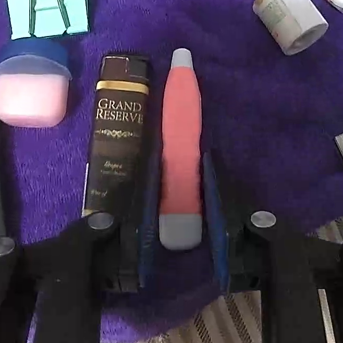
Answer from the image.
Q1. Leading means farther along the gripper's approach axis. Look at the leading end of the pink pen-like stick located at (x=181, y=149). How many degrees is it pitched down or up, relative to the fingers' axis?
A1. 42° up.

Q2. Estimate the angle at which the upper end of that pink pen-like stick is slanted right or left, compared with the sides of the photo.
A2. 1° right.

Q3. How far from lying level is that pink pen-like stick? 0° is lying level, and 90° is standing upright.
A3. 6°.

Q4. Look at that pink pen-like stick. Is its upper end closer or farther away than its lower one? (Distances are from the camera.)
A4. Farther away.

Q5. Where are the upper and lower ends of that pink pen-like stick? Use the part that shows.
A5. (x=182, y=48) and (x=180, y=250)

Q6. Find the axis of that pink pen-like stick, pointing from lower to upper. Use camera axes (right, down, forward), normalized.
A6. (0.02, -0.96, 0.27)

